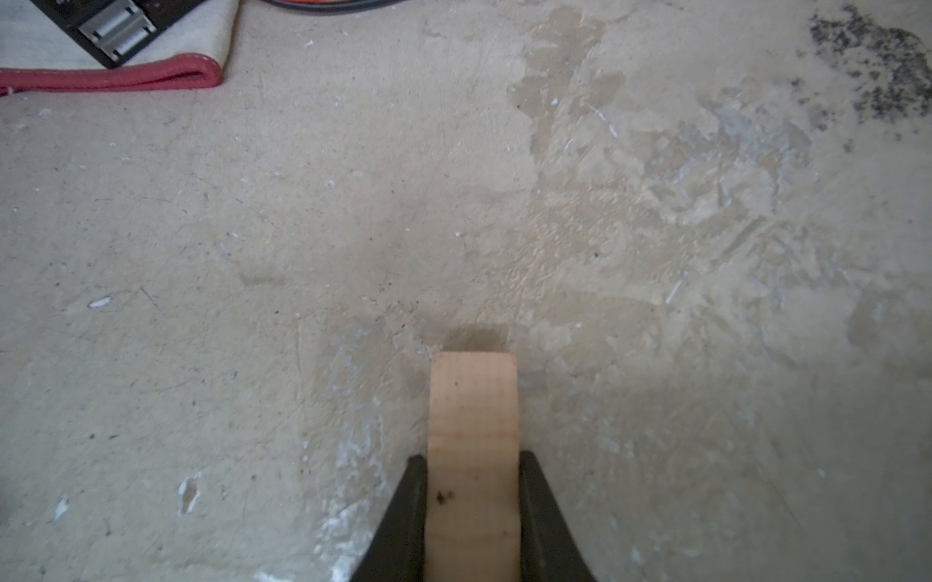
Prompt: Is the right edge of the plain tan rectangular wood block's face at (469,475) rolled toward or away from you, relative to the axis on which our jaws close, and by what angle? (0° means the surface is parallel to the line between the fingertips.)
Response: away by 1 deg

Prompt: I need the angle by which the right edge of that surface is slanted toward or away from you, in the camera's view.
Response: away by 2 deg

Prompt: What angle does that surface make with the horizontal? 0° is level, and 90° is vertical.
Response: 2 deg

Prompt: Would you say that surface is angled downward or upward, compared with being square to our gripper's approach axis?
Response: up

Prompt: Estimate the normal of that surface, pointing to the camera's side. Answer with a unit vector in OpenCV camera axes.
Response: [0.03, -0.28, -0.96]

